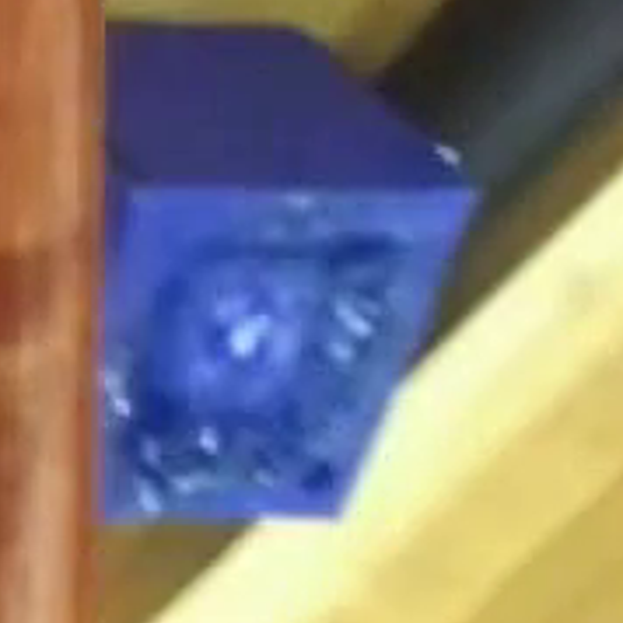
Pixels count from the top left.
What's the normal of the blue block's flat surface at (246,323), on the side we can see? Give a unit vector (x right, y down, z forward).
[0.35, 0.49, -0.80]
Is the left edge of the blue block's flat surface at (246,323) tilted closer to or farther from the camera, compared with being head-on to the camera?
Closer to the camera
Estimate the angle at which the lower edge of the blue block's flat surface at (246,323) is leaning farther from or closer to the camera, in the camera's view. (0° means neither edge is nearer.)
32° farther from the camera
